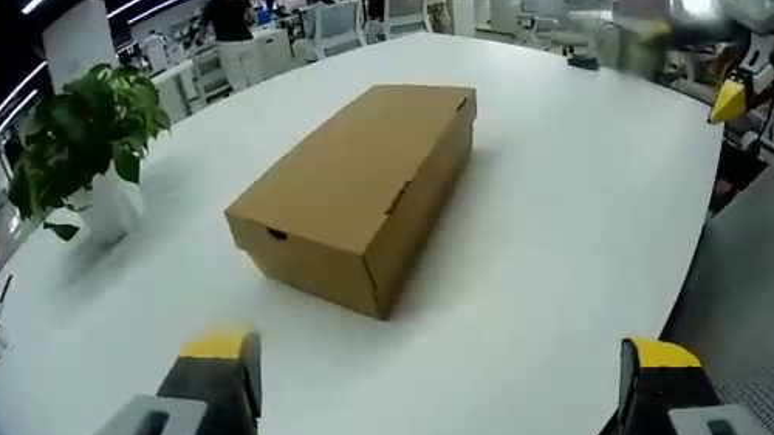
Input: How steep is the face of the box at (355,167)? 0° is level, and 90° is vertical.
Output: 1°.
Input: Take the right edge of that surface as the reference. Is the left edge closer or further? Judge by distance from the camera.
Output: Further.
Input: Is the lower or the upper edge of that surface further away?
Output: Upper.
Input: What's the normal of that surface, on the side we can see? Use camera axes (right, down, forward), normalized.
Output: x=-0.17, y=-0.73, z=-0.66
